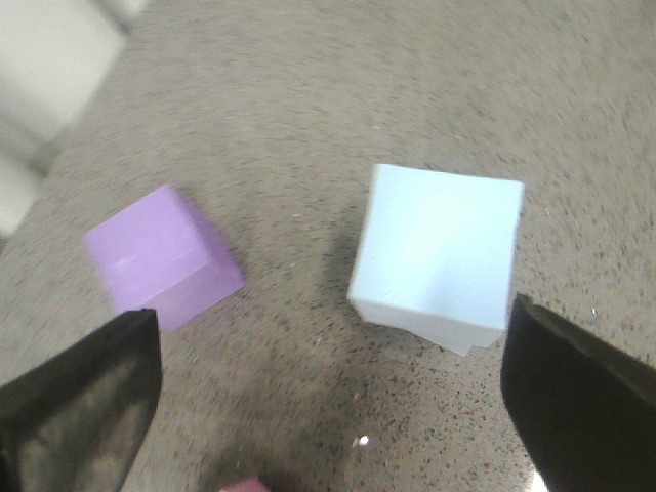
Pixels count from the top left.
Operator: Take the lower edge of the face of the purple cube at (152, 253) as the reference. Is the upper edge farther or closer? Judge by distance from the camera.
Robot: farther
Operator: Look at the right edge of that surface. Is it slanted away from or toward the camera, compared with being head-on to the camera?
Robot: toward
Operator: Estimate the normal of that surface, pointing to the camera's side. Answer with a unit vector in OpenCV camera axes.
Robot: (-0.16, -0.28, -0.95)
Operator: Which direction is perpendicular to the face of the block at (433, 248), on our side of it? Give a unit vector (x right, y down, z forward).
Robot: (-0.16, -0.26, -0.95)
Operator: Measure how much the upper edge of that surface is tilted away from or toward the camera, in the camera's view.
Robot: away by 15 degrees
